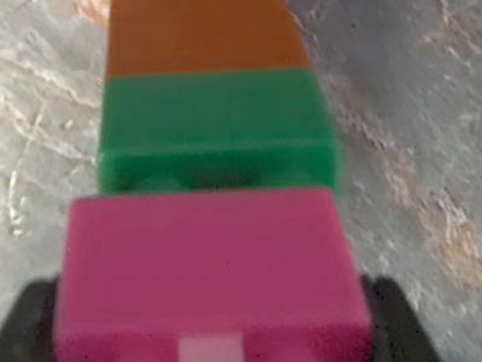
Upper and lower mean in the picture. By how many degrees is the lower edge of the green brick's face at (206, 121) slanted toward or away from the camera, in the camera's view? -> toward the camera by 58 deg
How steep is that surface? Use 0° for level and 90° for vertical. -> 89 deg
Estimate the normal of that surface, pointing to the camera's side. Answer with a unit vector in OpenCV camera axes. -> [0.01, -0.81, -0.59]
